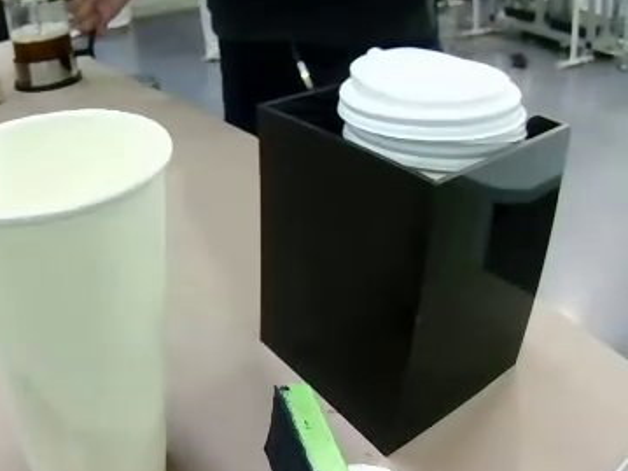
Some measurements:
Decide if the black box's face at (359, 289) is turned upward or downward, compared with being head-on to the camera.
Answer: Down
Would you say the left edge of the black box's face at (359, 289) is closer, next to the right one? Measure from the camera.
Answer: No
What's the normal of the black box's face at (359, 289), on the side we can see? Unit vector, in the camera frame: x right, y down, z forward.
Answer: x=-0.75, y=0.31, z=-0.58
